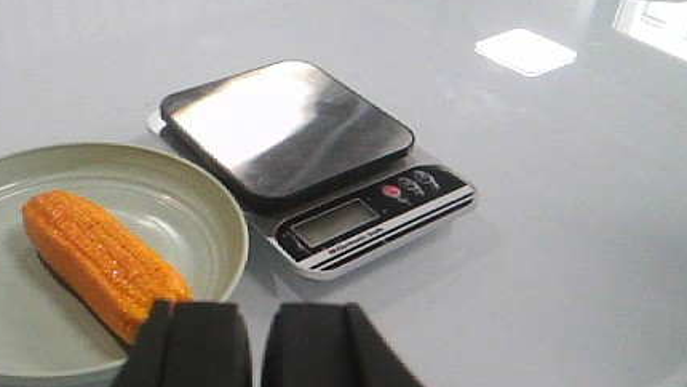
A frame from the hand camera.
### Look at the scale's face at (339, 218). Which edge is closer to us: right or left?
left

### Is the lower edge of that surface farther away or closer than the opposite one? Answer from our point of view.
closer

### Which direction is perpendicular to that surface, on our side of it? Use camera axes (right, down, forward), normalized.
x=0.18, y=-0.74, z=-0.65

